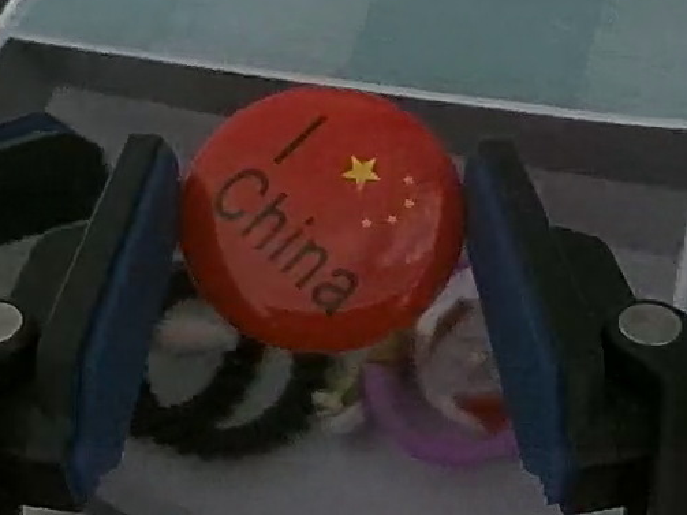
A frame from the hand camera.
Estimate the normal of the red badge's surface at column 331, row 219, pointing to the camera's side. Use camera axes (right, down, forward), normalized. (0.01, -0.36, -0.93)
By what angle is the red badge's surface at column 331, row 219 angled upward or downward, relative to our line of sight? Up by 24°
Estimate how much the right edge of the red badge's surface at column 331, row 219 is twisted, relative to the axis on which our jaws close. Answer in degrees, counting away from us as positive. 0
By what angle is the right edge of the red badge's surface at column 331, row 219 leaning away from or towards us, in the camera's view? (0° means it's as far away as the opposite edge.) 0°
